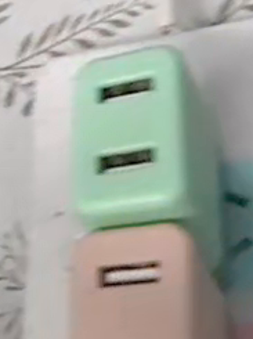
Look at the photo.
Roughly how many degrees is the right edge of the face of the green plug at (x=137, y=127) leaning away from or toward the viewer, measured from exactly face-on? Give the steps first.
Normal (right, down, forward): x=-0.27, y=-0.51, z=-0.82
Result: toward the viewer by 18°
